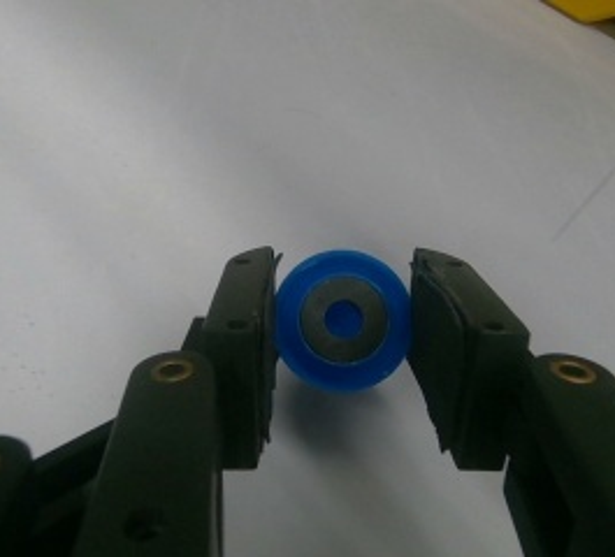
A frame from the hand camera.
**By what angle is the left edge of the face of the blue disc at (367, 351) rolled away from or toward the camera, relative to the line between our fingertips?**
0°

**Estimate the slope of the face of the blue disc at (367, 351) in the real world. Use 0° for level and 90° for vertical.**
18°

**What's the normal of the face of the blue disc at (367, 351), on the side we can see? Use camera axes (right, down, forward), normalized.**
(0.02, -0.15, -0.99)

